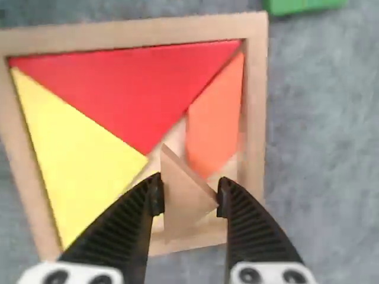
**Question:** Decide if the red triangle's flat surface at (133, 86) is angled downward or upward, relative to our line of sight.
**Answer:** down

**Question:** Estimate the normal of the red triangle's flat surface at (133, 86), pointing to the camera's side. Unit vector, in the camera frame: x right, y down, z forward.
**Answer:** [0.23, 0.34, -0.91]

